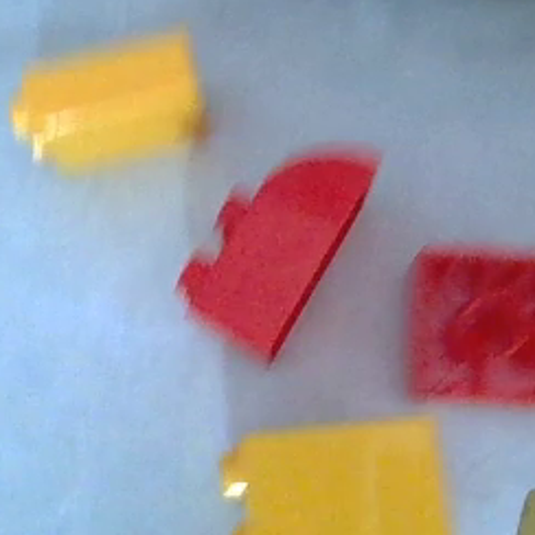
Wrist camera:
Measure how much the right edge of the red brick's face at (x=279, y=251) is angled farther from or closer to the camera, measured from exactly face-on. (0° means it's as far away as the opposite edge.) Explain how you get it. Normal (right, down, forward): (-0.02, -0.20, -0.98)
Result: 0°
